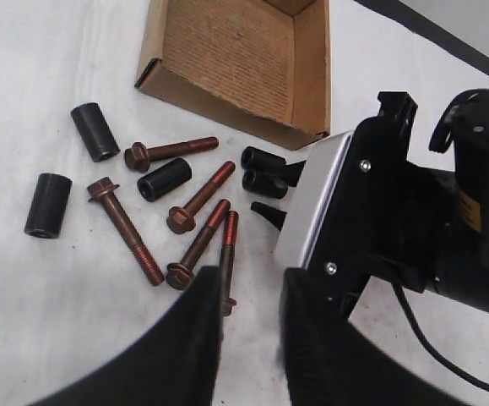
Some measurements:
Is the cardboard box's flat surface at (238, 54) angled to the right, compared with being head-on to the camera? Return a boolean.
true
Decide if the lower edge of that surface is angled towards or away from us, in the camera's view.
towards us
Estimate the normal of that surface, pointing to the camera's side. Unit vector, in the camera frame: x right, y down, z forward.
x=0.55, y=-0.25, z=-0.80
